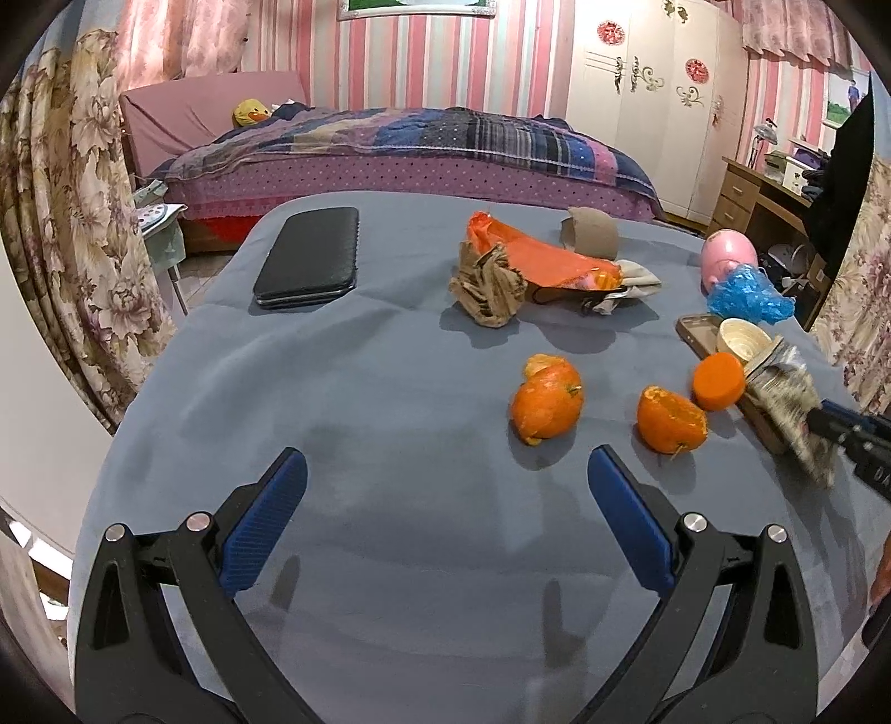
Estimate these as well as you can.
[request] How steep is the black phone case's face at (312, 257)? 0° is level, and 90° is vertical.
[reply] 3 degrees
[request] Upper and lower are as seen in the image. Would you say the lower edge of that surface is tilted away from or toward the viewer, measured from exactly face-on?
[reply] toward the viewer
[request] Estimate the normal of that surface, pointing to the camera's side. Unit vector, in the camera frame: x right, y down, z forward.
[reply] [0.05, -0.67, -0.74]
